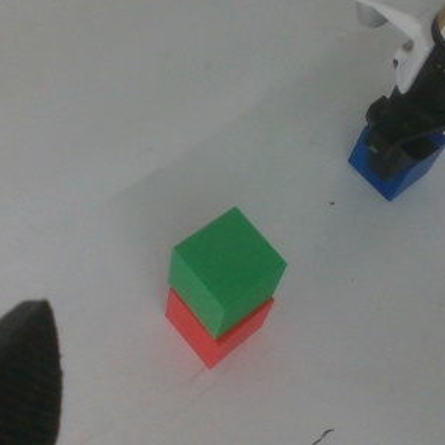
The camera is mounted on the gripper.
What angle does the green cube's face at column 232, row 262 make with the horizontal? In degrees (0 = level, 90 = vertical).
10 degrees
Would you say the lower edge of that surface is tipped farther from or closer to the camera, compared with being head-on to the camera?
closer
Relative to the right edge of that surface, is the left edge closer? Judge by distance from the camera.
yes
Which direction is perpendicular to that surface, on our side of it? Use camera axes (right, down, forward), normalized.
[0.13, -0.39, -0.91]
